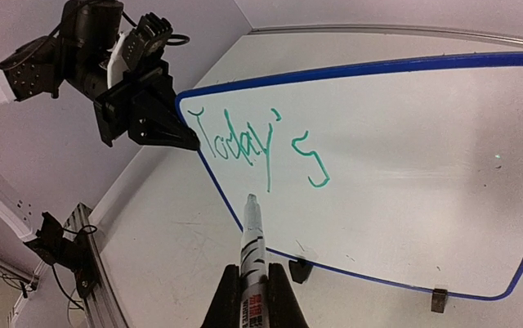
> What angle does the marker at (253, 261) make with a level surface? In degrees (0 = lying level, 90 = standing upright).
24 deg
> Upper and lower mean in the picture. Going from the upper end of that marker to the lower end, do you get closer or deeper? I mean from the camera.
closer
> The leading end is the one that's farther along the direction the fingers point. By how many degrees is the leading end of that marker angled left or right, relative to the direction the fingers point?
left by 1 deg
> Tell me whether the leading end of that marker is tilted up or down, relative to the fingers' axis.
down
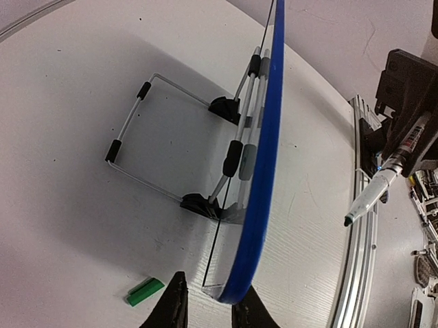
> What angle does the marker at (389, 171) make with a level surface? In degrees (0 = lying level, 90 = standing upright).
21 deg
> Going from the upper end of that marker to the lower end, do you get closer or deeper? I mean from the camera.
closer
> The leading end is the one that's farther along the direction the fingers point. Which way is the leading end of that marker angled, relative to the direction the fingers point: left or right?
right
